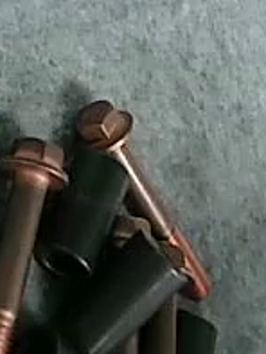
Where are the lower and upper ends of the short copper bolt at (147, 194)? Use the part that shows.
(209, 294) and (90, 103)
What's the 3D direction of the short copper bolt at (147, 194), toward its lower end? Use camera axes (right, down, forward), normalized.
(0.44, 0.70, 0.56)
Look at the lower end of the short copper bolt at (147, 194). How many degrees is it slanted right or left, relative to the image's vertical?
32° right
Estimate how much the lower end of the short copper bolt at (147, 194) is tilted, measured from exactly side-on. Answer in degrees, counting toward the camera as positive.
-36
